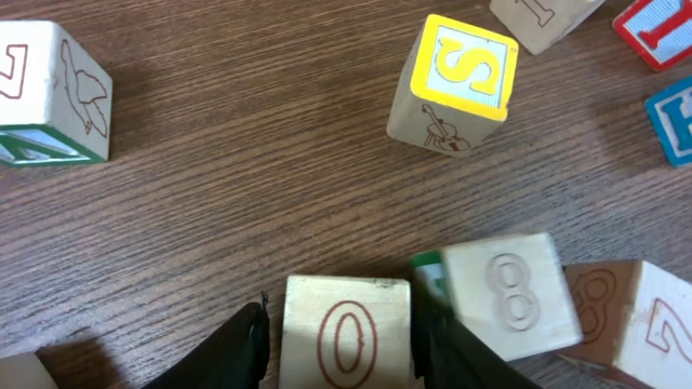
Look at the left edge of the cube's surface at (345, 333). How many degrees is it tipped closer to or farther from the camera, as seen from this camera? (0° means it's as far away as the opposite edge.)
Closer to the camera by 3 deg.
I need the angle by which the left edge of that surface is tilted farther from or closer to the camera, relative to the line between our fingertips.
Closer to the camera by 3 deg.
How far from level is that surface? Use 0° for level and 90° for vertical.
4 deg.
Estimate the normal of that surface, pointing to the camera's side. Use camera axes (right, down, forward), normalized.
[0.05, -0.28, -0.96]
